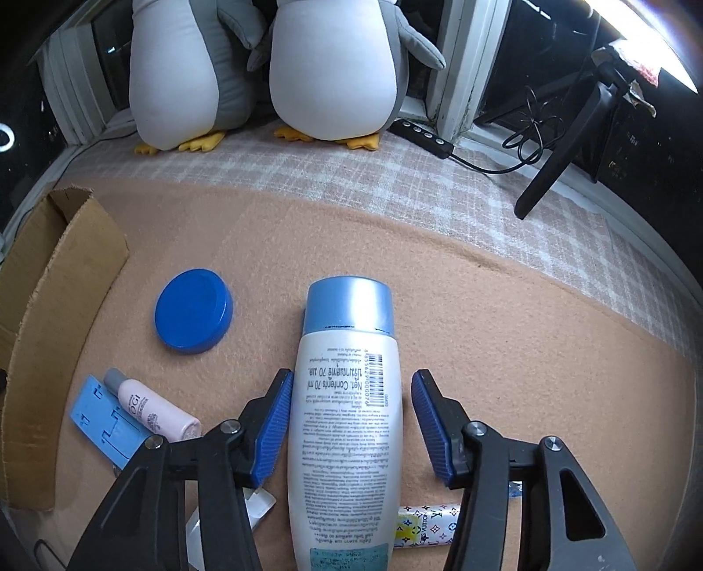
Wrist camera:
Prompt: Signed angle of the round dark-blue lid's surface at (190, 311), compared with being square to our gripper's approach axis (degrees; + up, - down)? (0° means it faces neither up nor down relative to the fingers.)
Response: 37

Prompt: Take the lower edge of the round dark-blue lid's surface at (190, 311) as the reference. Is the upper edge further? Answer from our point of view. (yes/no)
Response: yes

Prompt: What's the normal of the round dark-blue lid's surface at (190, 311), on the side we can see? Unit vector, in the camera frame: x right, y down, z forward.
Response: x=0.07, y=-0.45, z=-0.89

